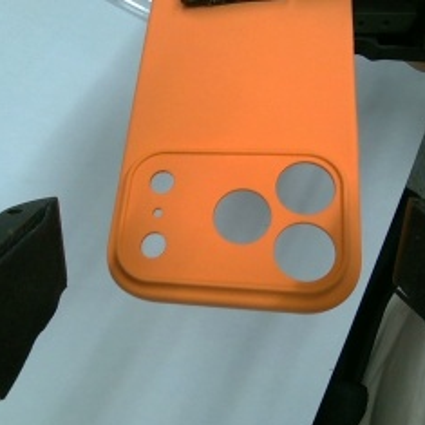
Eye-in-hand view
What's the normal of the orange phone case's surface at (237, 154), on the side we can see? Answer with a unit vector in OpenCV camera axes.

[-0.12, -0.35, -0.93]

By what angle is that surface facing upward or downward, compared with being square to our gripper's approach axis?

Upward by 38 deg

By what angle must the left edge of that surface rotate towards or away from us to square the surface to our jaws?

Turn it towards us by 8 deg

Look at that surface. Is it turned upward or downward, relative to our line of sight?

Upward

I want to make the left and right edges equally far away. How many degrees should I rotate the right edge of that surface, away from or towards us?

Turn it away from us by 4 deg

